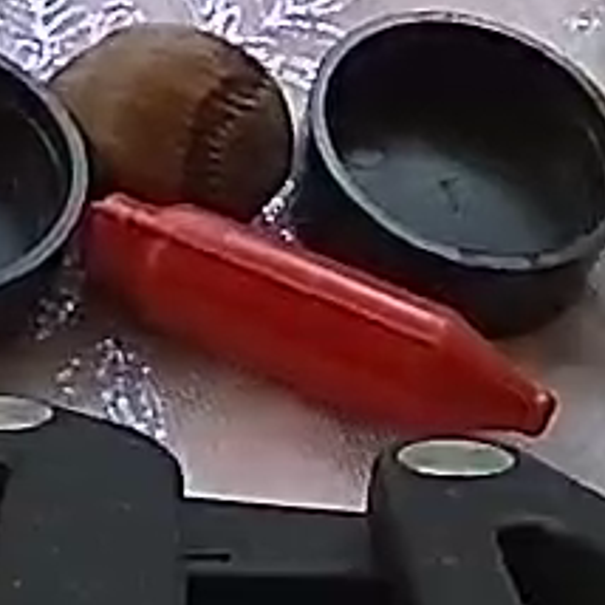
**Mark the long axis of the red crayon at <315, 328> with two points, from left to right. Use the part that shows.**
<80, 231> and <549, 423>

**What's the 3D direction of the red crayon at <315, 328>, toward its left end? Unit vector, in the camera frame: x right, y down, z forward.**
[-0.92, -0.38, -0.01]

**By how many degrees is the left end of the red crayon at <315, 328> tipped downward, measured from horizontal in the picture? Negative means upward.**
-22

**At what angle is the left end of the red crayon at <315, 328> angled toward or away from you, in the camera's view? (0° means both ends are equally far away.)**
toward by 1 degree

